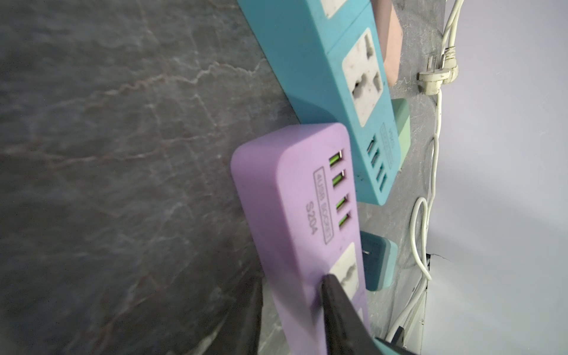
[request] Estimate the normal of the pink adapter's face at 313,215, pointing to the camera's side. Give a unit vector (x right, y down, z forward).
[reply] (0.65, 0.13, -0.75)
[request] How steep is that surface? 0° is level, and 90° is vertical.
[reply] 3 degrees
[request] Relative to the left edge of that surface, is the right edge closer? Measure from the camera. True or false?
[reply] false
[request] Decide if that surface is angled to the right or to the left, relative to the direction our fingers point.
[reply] right
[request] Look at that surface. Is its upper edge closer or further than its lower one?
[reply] closer
